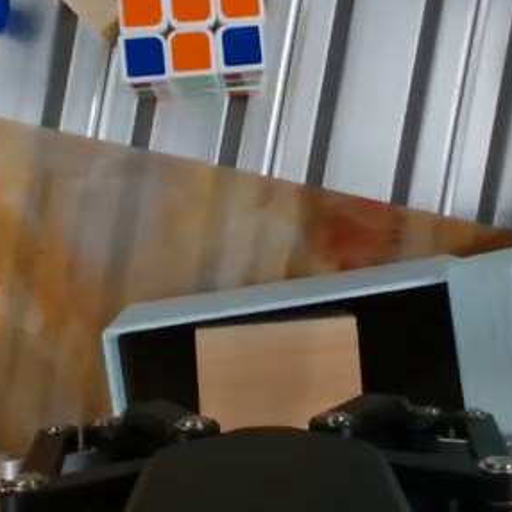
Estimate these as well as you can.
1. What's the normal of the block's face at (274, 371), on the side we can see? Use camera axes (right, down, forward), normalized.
(0.02, 0.09, -1.00)
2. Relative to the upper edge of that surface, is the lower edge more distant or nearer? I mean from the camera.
More distant.
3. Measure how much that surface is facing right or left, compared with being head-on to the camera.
3° right.
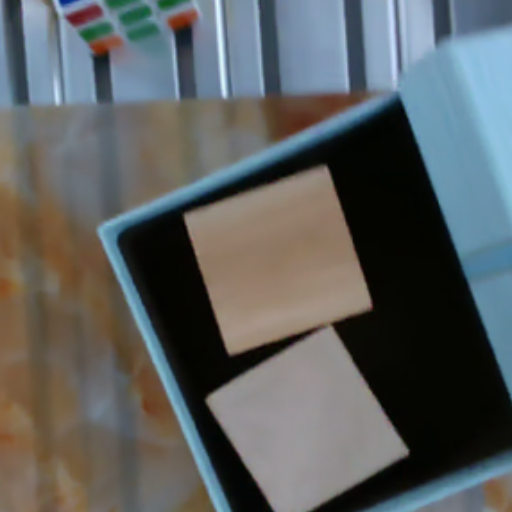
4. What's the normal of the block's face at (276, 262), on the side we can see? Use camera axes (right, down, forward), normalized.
(-0.06, -0.06, -1.00)
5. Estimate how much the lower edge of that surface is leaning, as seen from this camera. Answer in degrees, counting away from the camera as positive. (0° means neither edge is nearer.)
-3
